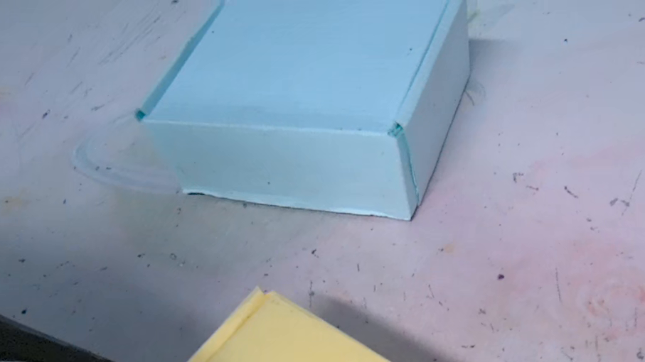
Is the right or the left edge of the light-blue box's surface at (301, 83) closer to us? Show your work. Normal (right, down, forward): [-0.35, -0.74, -0.57]
Result: Right.
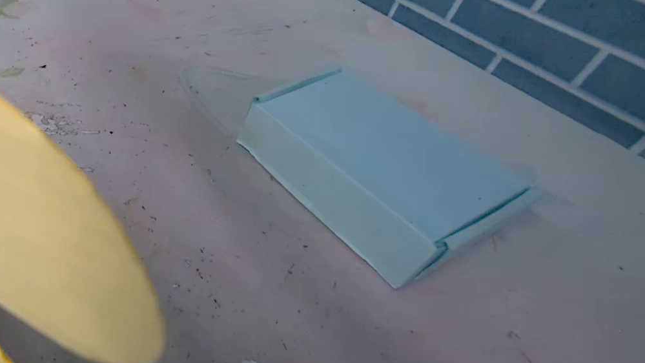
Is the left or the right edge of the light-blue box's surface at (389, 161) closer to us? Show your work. Normal (right, down, forward): [0.35, -0.69, -0.64]
Result: Left.
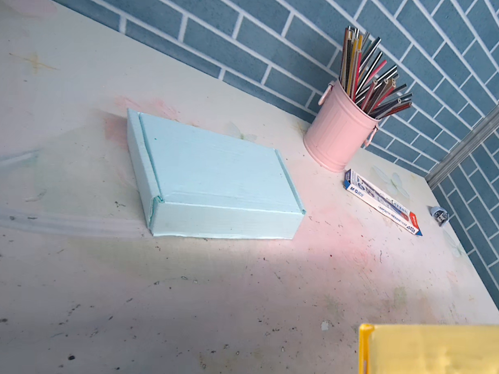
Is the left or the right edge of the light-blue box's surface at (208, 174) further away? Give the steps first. Normal (right, down, forward): [0.38, -0.67, -0.64]
Result: Right.
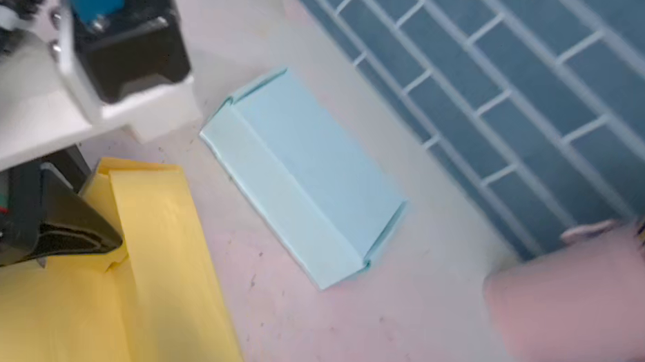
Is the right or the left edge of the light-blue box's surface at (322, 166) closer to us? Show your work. Normal (right, down, forward): [0.66, -0.49, -0.57]
Result: Left.
